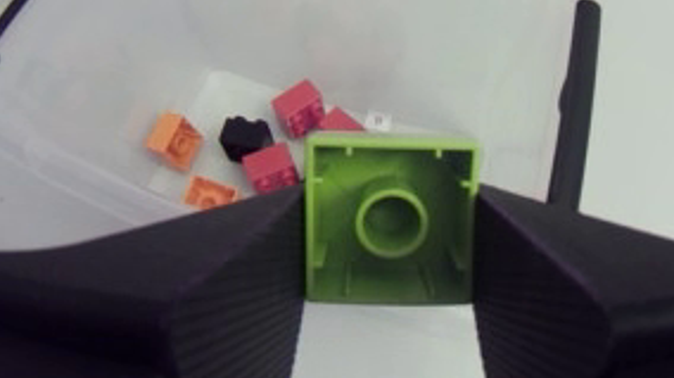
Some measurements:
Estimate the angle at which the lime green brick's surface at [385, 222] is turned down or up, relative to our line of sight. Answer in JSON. {"direction": "down", "degrees": 11}
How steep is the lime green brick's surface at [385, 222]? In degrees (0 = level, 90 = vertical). 29 deg.
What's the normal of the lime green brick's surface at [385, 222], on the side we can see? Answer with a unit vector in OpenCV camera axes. (-0.03, 0.13, -0.99)
